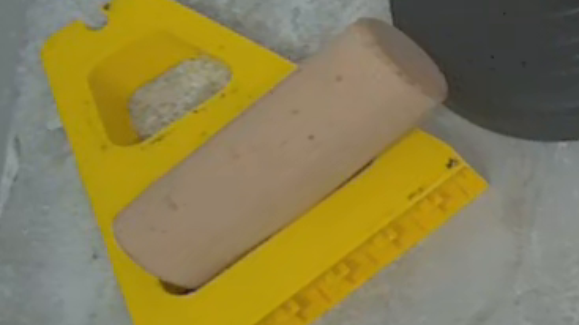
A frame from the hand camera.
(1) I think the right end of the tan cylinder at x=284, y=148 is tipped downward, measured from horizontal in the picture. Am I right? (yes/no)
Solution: No
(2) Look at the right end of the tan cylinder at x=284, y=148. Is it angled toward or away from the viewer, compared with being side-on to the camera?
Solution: Toward
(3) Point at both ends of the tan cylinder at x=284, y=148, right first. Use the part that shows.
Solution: x=414, y=42 and x=140, y=267
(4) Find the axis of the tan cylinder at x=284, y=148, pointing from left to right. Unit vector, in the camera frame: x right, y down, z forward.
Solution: [0.65, -0.67, -0.37]
